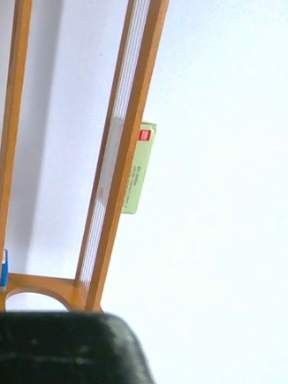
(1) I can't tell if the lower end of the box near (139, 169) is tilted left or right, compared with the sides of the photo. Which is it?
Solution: left
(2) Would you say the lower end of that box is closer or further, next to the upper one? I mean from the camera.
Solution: further
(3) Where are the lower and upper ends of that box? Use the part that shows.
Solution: (128, 214) and (150, 122)
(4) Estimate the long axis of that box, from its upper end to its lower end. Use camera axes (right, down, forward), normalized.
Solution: [-0.20, 0.94, 0.27]
